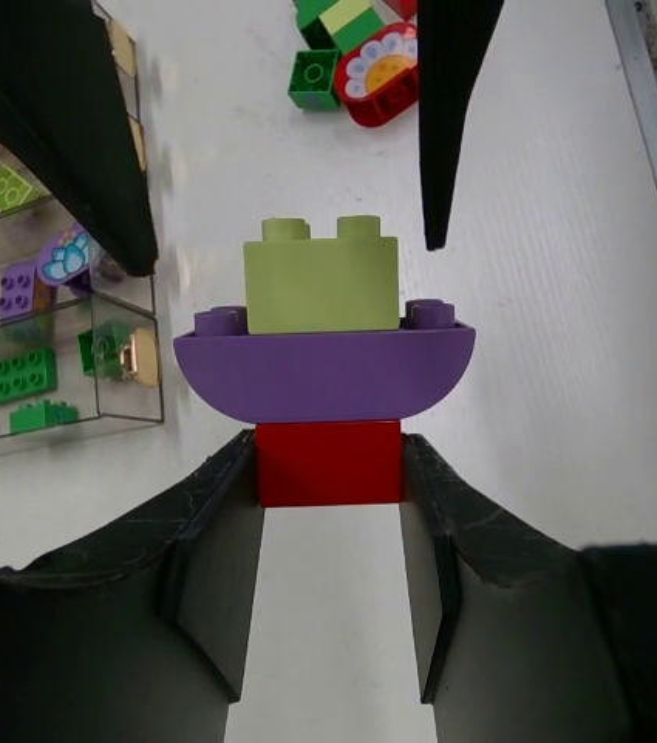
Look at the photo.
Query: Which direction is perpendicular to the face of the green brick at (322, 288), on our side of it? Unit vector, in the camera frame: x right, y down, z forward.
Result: (-0.04, 0.18, -0.98)
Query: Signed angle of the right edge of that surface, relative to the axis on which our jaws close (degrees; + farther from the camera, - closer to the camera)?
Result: 0
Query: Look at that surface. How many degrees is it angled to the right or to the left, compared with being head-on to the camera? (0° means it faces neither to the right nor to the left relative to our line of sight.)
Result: left by 3 deg
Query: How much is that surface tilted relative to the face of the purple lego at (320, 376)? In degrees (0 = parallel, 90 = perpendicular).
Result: 3 deg
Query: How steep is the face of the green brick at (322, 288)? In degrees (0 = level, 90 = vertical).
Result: 27 deg
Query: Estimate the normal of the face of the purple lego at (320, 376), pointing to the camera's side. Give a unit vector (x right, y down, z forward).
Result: (-0.04, 0.23, -0.97)
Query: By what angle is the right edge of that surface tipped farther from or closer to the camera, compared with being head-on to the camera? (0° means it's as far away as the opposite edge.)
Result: closer by 3 deg
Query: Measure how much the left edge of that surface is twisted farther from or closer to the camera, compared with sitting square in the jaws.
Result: 0 deg
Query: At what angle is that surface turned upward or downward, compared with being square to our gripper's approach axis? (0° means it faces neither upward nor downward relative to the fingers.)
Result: up by 37 deg
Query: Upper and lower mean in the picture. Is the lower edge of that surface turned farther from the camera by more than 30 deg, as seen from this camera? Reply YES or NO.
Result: NO
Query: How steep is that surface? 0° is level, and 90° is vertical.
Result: 29 deg
